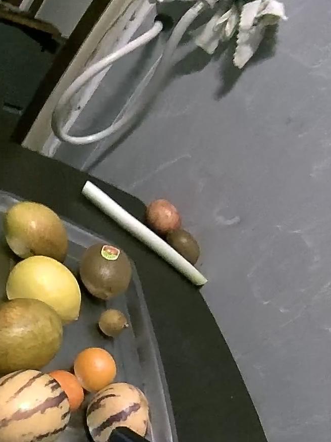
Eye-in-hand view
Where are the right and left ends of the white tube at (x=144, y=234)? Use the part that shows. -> (x=204, y=285) and (x=82, y=187)
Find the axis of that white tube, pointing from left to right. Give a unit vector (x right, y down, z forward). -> x=0.75, y=0.60, z=0.27
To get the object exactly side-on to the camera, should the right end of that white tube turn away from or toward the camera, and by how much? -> turn it toward the camera by 15 degrees
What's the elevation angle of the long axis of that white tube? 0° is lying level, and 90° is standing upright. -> 0 degrees
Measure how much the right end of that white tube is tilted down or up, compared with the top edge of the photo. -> down by 39 degrees
